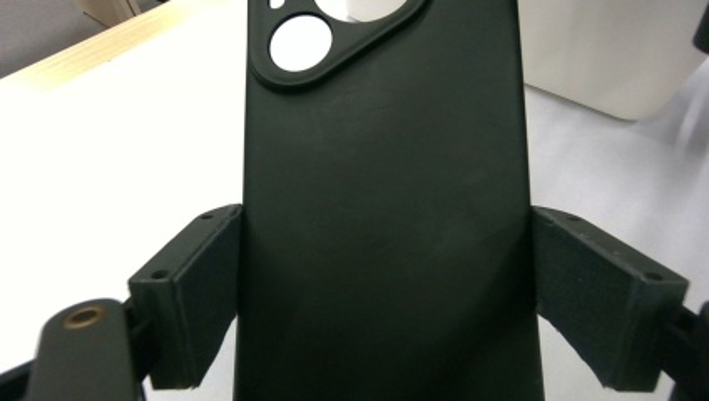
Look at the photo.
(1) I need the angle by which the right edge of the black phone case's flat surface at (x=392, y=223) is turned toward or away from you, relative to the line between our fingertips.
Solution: 1 deg toward
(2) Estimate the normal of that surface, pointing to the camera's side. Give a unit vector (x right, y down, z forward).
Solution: (-0.02, -0.05, -1.00)
